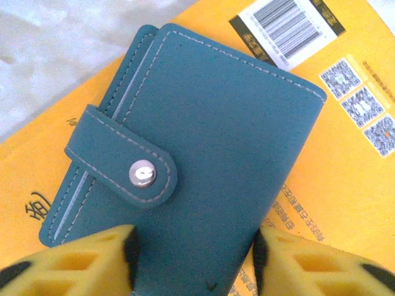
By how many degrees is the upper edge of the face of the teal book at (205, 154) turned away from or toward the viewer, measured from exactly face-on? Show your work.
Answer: Normal (right, down, forward): (-0.11, -0.06, -0.99)
Result: Away from the viewer by 2°.
